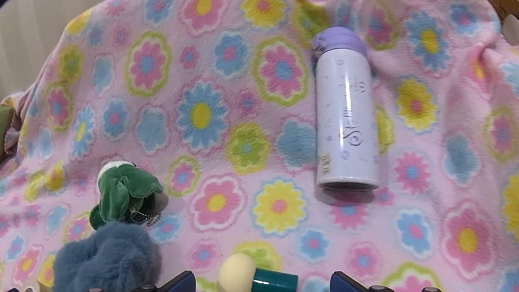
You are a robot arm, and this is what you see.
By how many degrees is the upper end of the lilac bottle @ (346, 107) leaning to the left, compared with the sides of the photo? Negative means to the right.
5
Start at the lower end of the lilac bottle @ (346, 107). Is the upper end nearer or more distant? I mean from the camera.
More distant.
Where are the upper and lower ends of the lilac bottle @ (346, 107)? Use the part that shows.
(335, 27) and (350, 190)
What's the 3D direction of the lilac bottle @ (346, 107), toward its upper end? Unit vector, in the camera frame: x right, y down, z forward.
(0.03, -0.95, 0.31)
